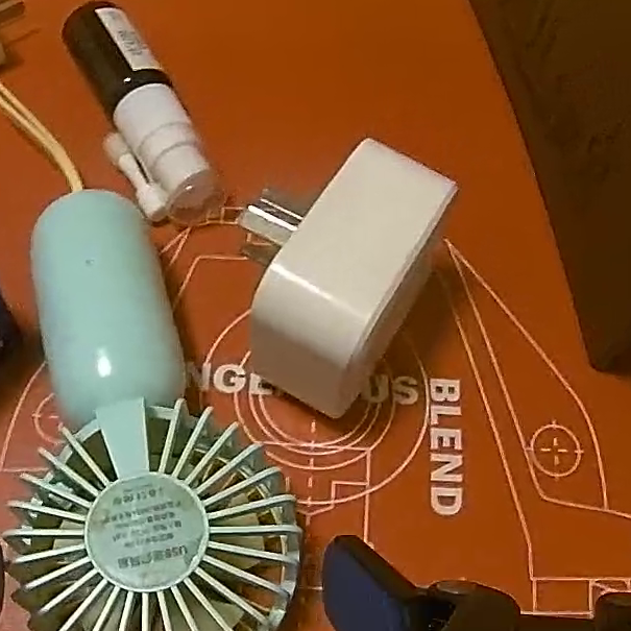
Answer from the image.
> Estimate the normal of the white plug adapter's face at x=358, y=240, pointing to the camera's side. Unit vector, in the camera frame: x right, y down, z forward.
(0.07, -0.48, -0.88)
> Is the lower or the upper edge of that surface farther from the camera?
Upper
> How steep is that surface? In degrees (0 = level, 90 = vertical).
0°
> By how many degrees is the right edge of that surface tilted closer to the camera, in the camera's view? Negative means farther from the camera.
-8
